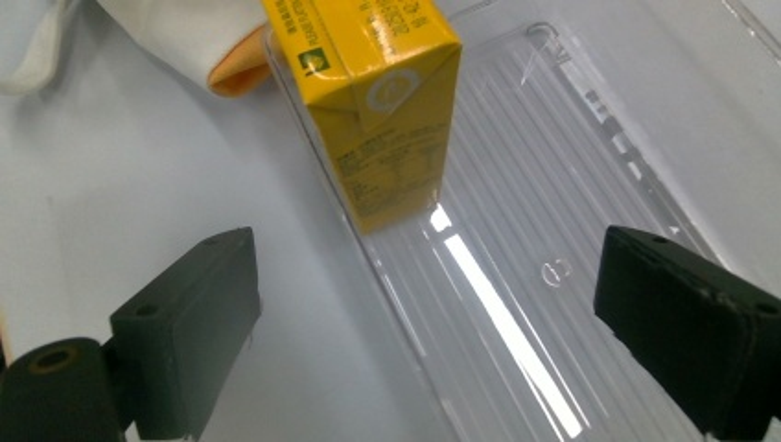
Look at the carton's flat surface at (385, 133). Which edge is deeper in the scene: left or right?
The right edge
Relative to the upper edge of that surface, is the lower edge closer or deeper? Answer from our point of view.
Deeper
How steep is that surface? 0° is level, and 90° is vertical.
87°
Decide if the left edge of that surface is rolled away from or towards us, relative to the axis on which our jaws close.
Towards us
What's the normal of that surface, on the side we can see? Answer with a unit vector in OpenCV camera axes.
(0.40, 0.87, -0.30)
